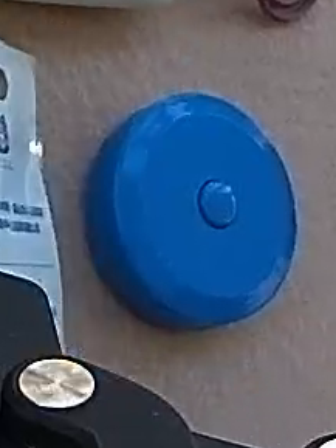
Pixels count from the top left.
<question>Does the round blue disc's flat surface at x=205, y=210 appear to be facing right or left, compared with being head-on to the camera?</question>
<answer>right</answer>
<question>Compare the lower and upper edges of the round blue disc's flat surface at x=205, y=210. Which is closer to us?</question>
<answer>the lower edge</answer>
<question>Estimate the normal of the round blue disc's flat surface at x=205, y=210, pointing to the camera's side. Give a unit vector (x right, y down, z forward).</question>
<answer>(0.58, -0.21, -0.78)</answer>
